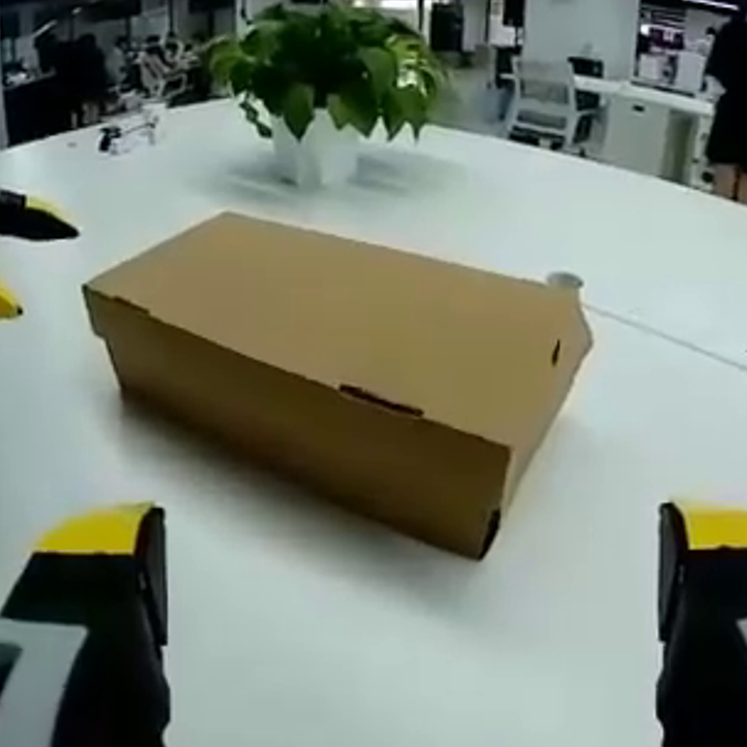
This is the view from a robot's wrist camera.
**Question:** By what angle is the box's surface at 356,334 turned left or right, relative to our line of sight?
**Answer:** Left by 3 degrees

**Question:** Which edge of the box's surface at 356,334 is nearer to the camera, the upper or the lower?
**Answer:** Lower

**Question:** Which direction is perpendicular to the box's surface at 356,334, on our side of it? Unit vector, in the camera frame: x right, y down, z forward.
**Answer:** (-0.01, -0.79, -0.61)

